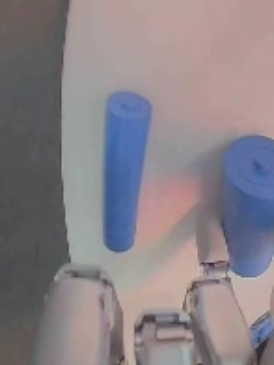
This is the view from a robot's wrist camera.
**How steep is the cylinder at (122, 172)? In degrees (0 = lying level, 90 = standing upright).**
1 deg

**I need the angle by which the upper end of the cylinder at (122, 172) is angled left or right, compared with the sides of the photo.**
4 deg right

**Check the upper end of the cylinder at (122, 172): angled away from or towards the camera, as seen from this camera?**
Towards

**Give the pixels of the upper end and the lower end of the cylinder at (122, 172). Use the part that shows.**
(131, 92) and (119, 252)

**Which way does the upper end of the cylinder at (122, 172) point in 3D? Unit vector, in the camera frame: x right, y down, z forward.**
(0.10, -0.79, -0.60)

